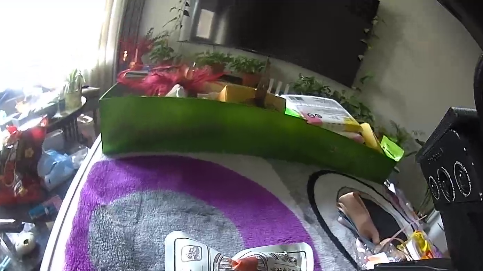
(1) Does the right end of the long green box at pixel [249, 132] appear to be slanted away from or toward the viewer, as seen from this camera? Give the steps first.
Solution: Ends: right [393, 174]; left [98, 127]
Axis, left to right (right, down, forward): [0.92, 0.12, 0.38]
Result: Away from the viewer.
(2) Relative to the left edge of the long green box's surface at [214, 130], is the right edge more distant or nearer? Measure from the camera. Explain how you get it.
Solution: Normal (right, down, forward): [0.31, 0.42, -0.85]
Result: More distant.
